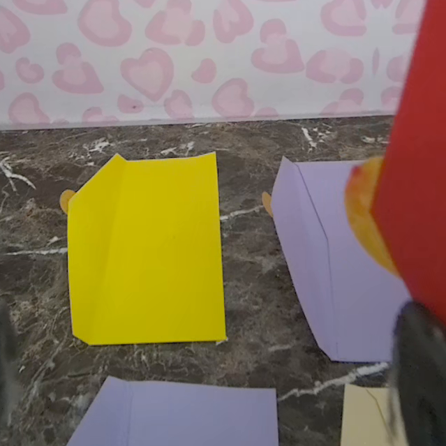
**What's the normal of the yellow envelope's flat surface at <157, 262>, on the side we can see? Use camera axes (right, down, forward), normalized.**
x=-0.02, y=-0.68, z=-0.73

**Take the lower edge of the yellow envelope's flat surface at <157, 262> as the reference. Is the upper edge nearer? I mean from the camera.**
no

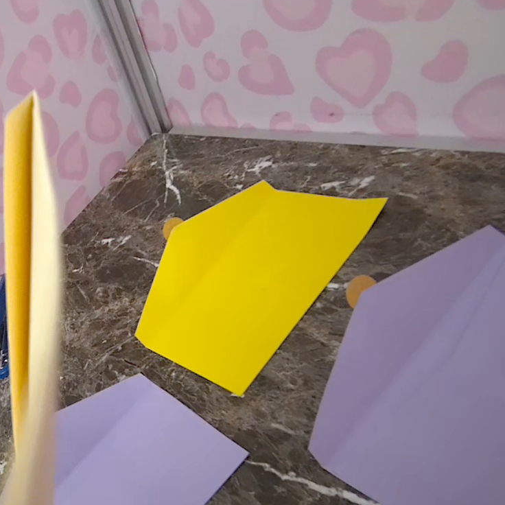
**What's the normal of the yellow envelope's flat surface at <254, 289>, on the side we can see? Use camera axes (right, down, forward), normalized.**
x=-0.21, y=-0.68, z=-0.70

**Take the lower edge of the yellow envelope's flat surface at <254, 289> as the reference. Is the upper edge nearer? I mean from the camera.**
no

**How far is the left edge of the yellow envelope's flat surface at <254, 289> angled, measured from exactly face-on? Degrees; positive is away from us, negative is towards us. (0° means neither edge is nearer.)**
15

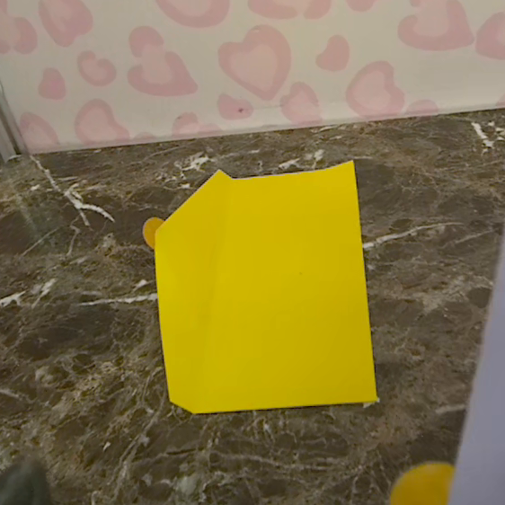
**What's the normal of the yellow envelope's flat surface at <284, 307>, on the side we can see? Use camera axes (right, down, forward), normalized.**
x=-0.16, y=-0.70, z=-0.69

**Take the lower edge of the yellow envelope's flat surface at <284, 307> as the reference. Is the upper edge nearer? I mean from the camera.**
no

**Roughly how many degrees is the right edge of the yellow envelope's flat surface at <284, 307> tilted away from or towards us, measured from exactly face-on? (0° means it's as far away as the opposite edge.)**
towards by 10 deg

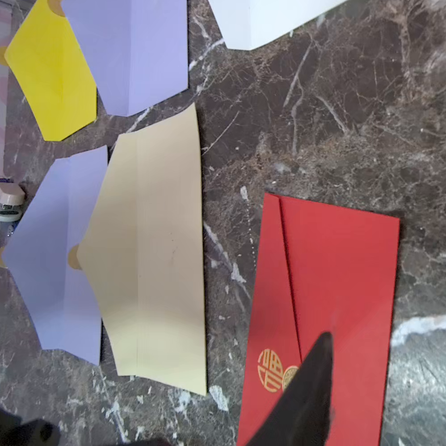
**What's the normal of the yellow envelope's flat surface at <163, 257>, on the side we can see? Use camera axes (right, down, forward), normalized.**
x=-0.83, y=0.03, z=-0.56

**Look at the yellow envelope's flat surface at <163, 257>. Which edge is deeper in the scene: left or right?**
left

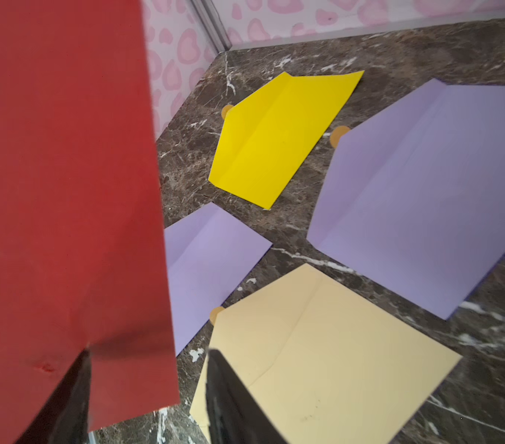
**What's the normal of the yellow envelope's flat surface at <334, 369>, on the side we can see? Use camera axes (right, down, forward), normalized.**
x=-0.34, y=-0.44, z=-0.83

